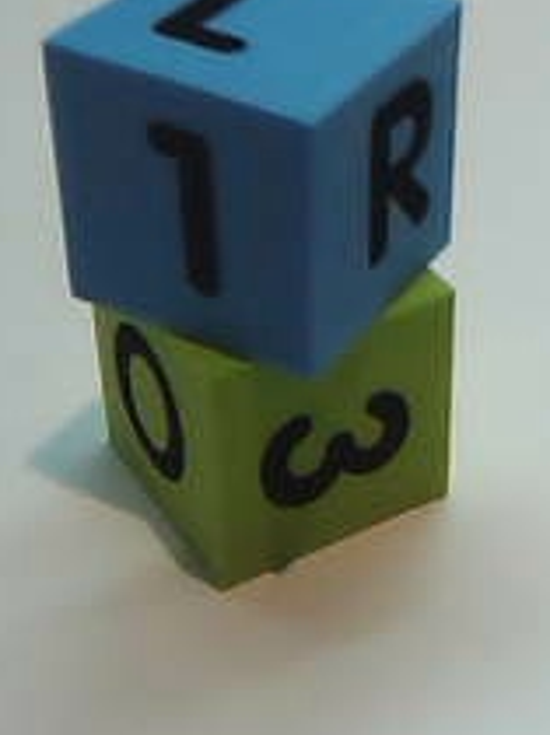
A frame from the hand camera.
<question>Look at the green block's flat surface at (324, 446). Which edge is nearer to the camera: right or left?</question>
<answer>left</answer>
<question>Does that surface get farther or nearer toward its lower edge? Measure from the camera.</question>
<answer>farther</answer>
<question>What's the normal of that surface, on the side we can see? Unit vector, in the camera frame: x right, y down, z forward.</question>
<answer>[0.46, 0.51, -0.73]</answer>
